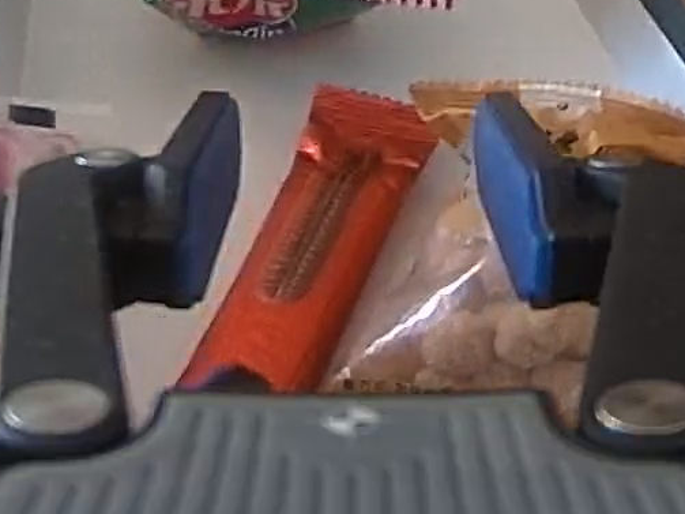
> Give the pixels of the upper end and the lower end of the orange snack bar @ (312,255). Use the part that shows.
(379,93) and (244,415)
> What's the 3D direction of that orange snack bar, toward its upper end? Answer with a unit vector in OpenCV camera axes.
x=0.30, y=-0.77, z=0.56
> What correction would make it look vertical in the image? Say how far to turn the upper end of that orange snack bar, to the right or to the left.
Turn it 23 degrees left.
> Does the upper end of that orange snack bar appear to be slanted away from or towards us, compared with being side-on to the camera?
Away.
